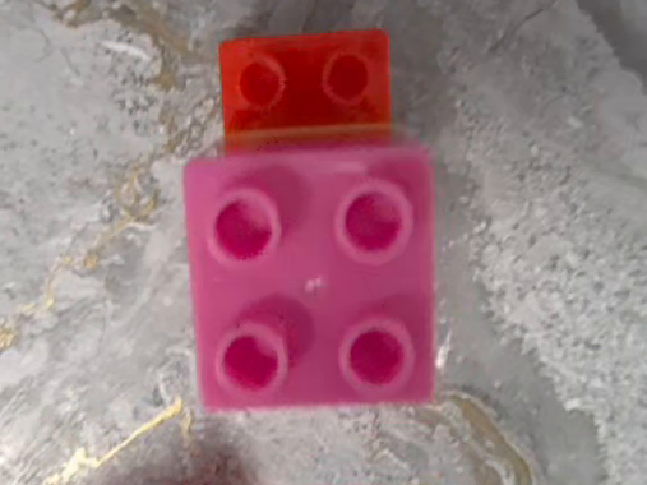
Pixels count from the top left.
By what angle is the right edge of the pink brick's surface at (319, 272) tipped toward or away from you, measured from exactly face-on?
3° away
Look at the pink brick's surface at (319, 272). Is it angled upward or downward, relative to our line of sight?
down
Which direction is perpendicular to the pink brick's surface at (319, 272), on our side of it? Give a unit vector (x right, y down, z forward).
x=0.05, y=0.12, z=-0.99
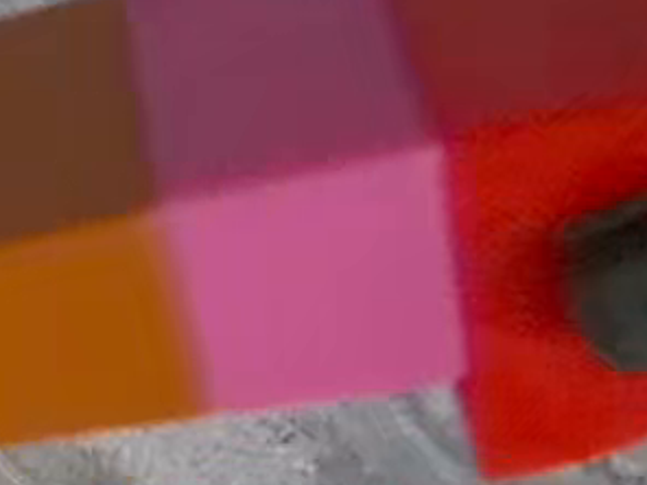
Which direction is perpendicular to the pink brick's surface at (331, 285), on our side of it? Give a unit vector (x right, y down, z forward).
x=0.21, y=0.65, z=-0.73
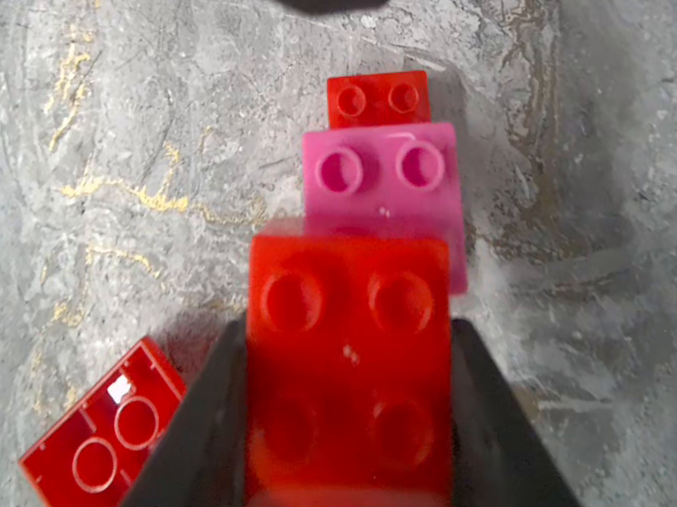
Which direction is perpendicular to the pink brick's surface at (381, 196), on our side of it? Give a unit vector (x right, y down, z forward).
x=-0.08, y=0.25, z=-0.96
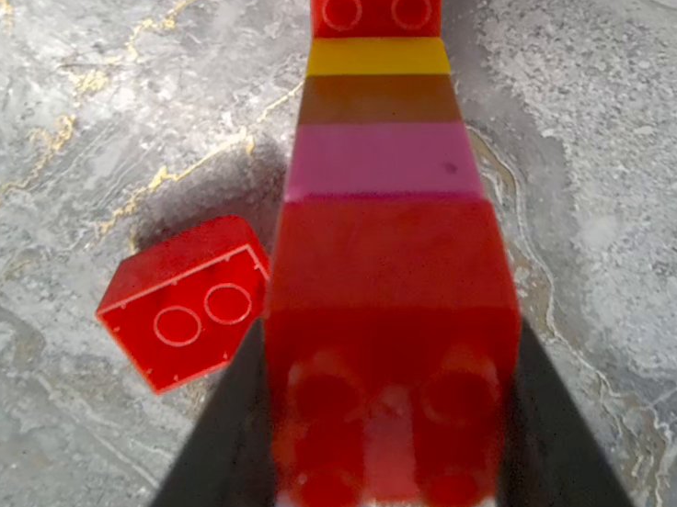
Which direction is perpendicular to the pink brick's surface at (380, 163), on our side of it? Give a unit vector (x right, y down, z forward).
x=-0.02, y=-0.72, z=-0.70
